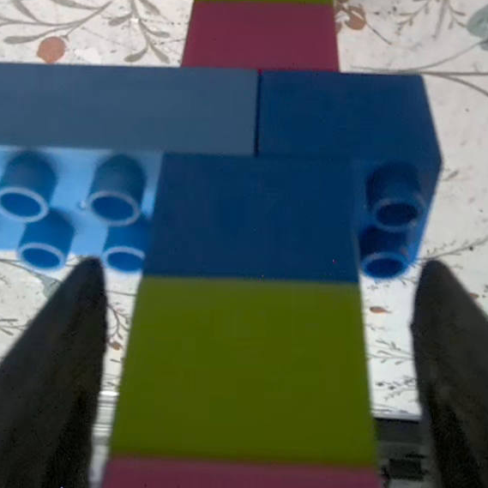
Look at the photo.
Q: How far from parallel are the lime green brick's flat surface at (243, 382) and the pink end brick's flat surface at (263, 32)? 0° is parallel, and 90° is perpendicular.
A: 4°
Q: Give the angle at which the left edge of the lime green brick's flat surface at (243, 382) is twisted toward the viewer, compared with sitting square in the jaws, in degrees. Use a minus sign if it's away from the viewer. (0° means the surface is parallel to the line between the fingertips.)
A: 2
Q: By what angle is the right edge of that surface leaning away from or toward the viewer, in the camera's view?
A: 0°
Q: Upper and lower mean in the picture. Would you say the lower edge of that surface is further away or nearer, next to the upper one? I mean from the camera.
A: nearer
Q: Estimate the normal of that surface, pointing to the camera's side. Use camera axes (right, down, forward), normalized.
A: x=0.00, y=-0.43, z=-0.90
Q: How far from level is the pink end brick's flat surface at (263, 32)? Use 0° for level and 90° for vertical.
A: 90°
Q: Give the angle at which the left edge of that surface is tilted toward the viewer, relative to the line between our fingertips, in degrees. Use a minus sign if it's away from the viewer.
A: 1
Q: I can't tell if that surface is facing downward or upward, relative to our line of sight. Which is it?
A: up
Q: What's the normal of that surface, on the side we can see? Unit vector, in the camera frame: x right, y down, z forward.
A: x=-0.01, y=-0.50, z=-0.87
